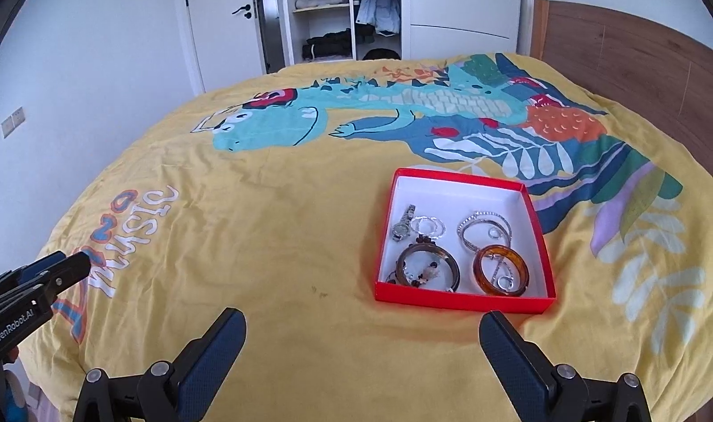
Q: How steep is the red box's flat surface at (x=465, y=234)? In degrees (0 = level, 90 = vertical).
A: 0°
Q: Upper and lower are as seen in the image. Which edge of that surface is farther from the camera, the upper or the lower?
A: Upper
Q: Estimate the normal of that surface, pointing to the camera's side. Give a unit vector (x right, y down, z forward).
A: [-0.07, -0.74, -0.67]
